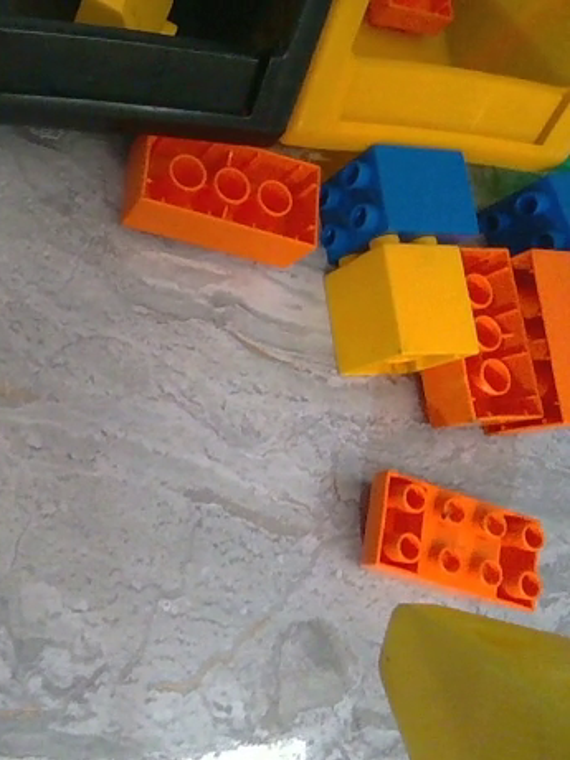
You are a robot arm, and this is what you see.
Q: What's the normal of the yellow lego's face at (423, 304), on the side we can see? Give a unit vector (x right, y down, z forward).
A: (0.54, -0.22, -0.81)
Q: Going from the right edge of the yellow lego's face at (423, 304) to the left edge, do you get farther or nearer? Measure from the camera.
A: Nearer
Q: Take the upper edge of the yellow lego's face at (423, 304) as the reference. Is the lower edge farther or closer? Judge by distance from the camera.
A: Closer
